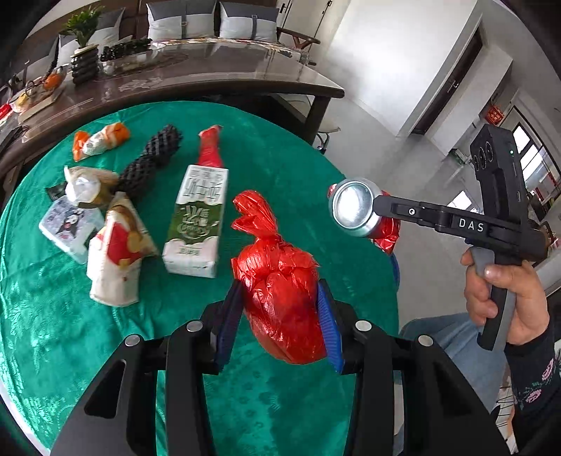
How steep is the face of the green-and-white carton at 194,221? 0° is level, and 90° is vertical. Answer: 3°
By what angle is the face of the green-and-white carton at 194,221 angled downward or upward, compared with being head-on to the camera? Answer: 35° upward
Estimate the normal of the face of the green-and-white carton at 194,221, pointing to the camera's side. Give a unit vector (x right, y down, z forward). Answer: [0.33, -0.55, -0.77]
